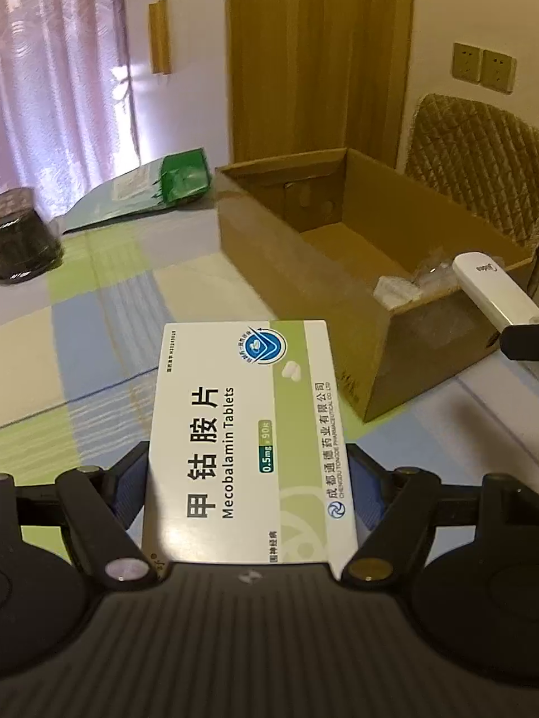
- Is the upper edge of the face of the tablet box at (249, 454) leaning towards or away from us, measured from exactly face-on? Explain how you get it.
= Normal (right, down, forward): x=0.03, y=-0.58, z=-0.81
Result: Away.
